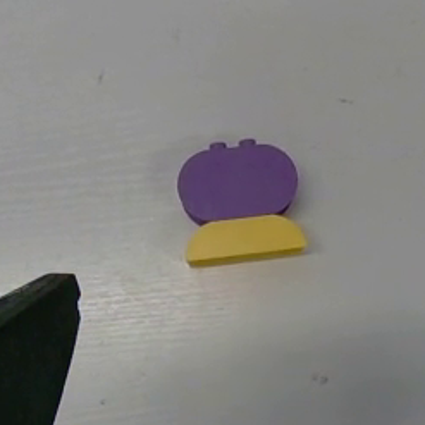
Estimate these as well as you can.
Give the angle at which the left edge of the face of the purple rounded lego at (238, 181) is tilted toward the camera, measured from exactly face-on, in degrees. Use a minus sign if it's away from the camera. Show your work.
Normal (right, down, forward): [-0.06, -0.17, -0.98]
Result: -1
